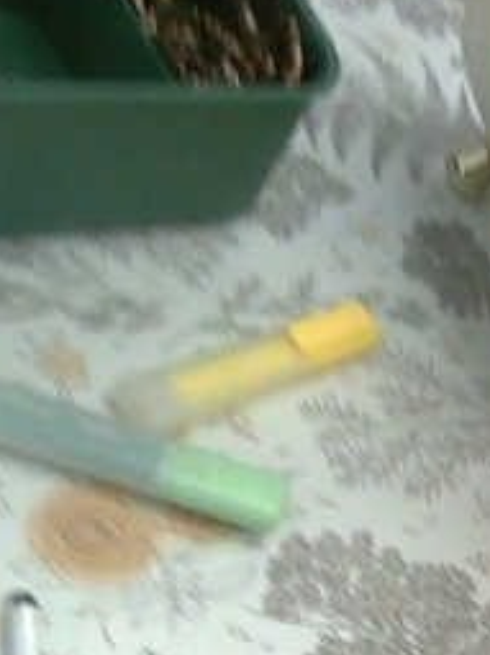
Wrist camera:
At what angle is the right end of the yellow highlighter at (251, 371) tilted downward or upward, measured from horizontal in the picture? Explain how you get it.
Ends: right (375, 321); left (120, 424)
Result: 22° upward.

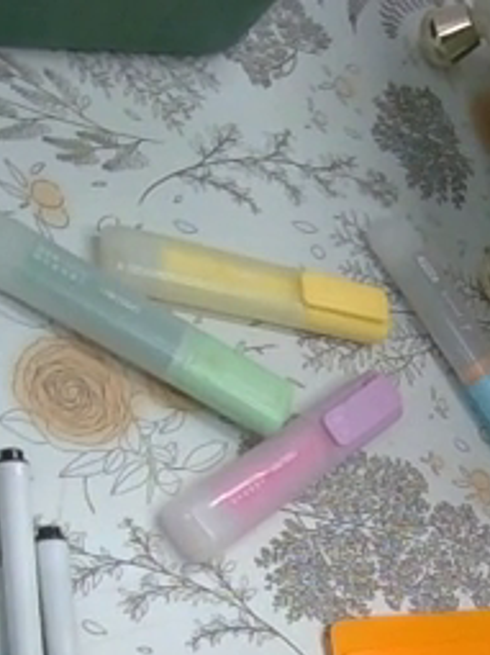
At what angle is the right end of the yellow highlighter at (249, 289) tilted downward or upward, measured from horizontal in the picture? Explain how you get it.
Ends: right (390, 321); left (96, 254)
Result: 13° downward.

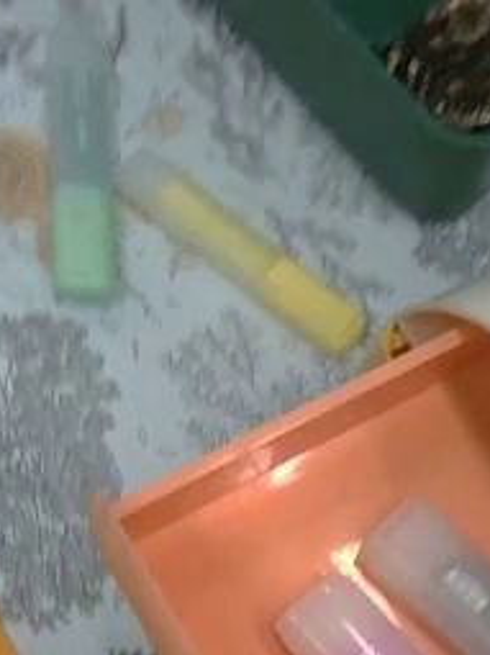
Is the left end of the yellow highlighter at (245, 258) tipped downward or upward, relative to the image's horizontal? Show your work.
Ends: left (121, 164); right (357, 342)
Result: Upward.

